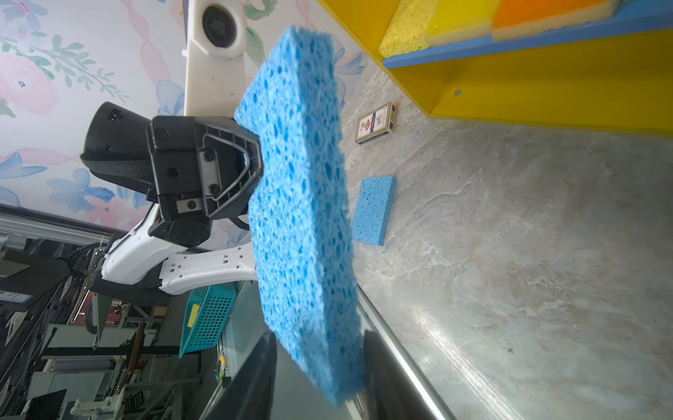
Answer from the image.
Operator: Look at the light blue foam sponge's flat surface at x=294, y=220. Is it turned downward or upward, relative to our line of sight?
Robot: Down
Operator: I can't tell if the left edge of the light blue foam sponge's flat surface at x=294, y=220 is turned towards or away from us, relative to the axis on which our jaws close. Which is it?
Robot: Away
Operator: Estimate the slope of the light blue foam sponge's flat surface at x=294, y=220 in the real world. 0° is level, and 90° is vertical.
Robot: 26°
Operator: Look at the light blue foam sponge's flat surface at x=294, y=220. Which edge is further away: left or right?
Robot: Left
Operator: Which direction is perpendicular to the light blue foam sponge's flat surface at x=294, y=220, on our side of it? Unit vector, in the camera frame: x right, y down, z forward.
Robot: (-0.80, 0.15, -0.58)
